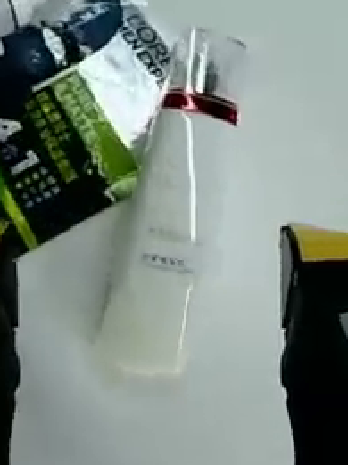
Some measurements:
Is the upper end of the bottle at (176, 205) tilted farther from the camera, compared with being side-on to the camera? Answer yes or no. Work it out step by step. Ends: upper (210, 30); lower (133, 375)
Axis, lower to upper (right, down, forward): (0.21, -0.97, 0.14)
Result: yes
